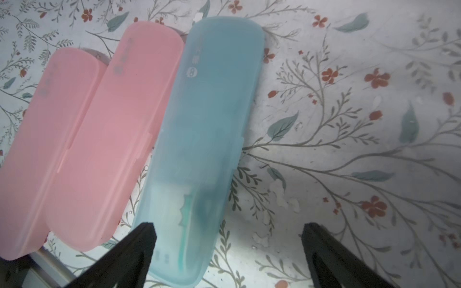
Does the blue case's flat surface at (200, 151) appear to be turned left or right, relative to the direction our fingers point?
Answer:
Left.
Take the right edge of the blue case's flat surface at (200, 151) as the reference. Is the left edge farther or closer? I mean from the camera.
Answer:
Farther.
